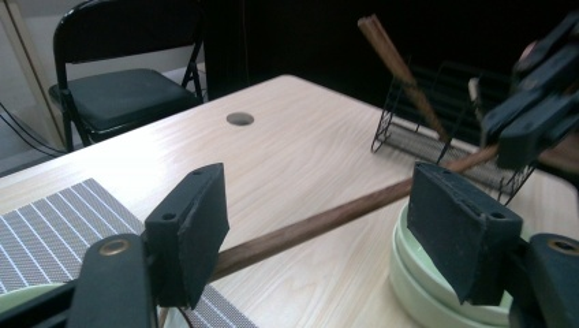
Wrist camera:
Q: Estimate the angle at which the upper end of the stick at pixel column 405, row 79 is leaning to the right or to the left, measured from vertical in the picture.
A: 34 deg left
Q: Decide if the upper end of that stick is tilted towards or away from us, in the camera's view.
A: Towards
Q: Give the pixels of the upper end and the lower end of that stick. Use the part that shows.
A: column 363, row 16 and column 447, row 141
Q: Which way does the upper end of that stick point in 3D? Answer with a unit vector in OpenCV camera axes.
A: (-0.66, -0.62, -0.43)
